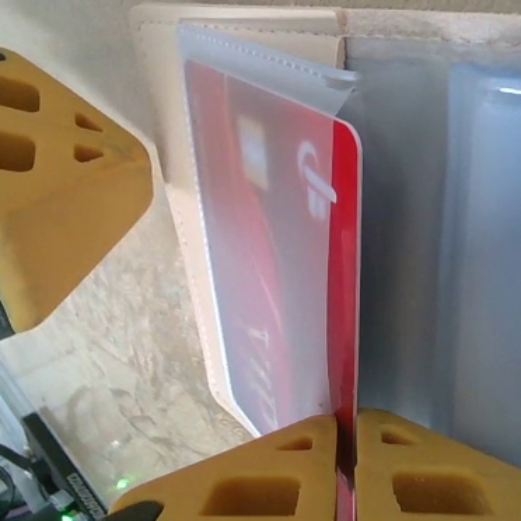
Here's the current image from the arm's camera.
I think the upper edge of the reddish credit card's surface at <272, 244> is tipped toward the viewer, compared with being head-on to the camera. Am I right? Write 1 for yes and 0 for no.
1
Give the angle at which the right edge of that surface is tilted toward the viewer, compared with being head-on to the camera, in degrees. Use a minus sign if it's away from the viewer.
65
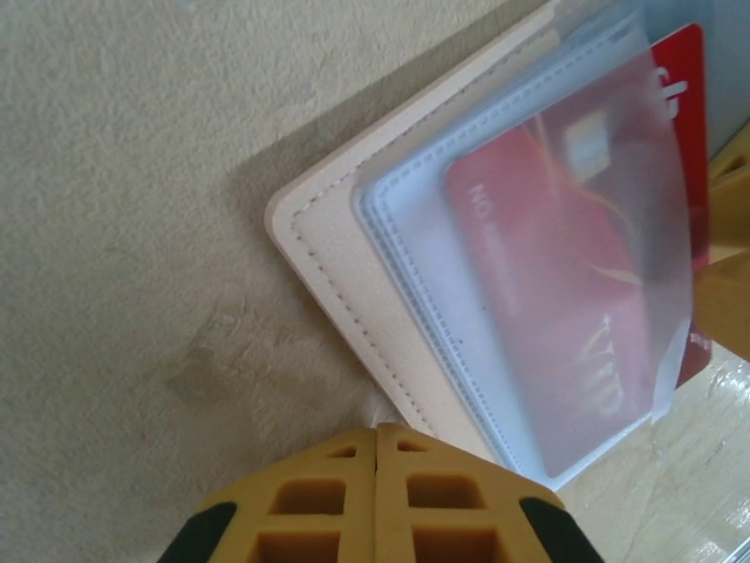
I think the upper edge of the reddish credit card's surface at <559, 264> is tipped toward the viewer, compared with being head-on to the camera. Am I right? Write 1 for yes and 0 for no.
1
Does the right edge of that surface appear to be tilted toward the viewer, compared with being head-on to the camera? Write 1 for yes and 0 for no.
0
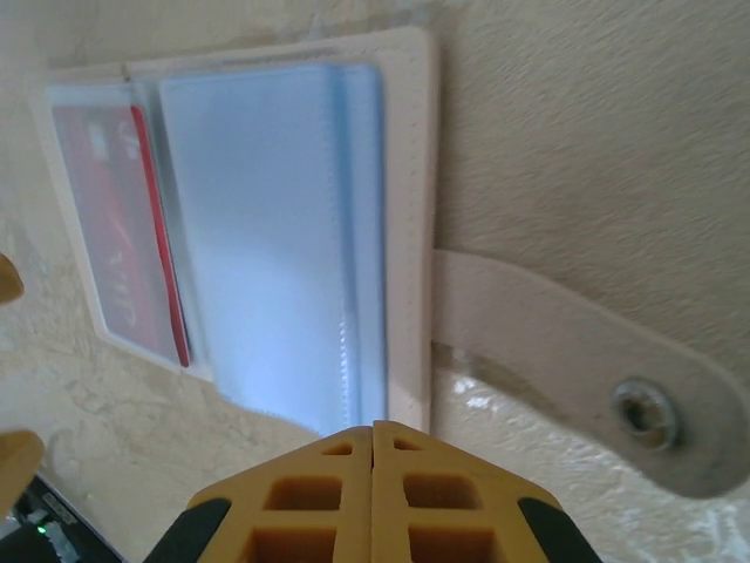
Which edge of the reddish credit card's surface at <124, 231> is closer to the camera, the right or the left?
Right.
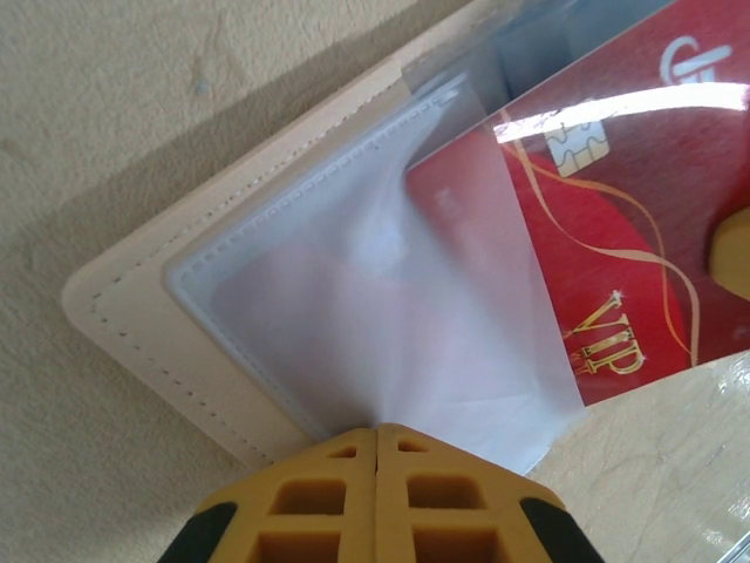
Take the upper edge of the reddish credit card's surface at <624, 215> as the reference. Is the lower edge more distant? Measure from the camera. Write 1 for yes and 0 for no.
1
